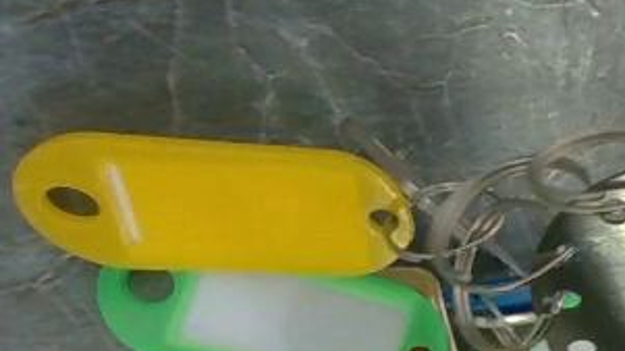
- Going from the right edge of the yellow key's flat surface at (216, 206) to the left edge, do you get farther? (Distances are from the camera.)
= Yes.
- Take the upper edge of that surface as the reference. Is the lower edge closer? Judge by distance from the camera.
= No.
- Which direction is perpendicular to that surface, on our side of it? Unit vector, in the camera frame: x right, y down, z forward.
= (-0.27, 0.38, -0.89)
